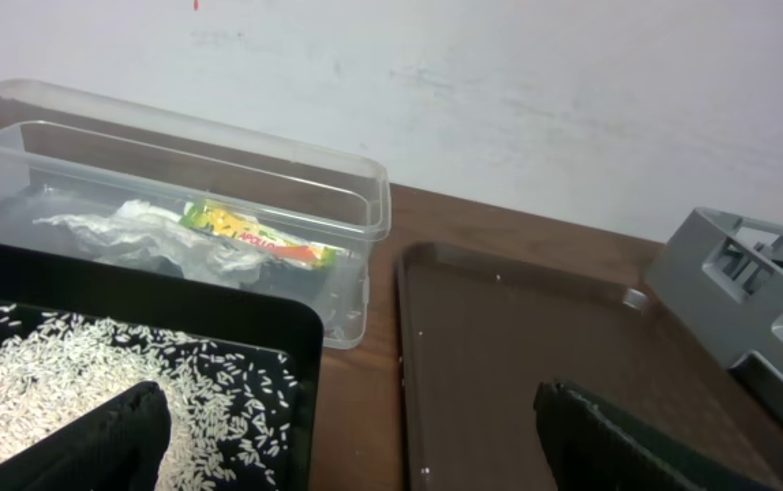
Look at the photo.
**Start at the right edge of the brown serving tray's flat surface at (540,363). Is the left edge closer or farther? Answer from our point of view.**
closer

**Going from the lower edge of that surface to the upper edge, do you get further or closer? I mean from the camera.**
further

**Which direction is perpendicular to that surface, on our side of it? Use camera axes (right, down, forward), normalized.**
[0.26, -0.82, -0.50]

